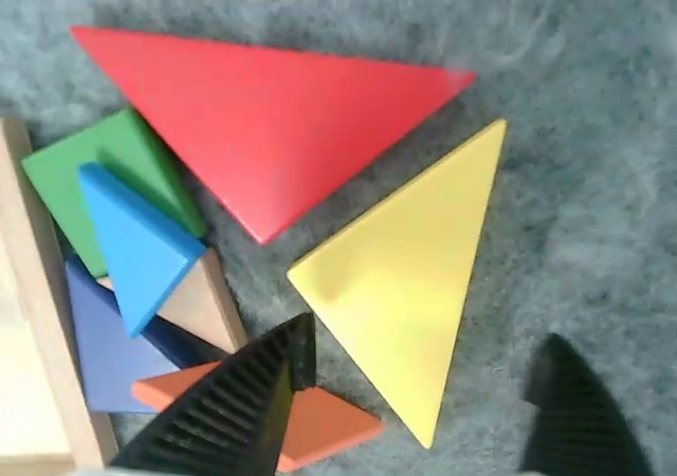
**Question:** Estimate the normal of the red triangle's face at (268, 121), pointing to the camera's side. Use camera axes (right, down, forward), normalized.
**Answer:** (-0.06, 0.30, -0.95)

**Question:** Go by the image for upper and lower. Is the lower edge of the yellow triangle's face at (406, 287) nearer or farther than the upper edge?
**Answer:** Farther

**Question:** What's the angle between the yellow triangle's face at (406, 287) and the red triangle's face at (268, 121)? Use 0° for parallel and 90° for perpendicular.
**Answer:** 3 degrees

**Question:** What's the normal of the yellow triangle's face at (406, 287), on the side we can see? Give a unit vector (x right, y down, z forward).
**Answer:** (-0.10, 0.28, -0.96)

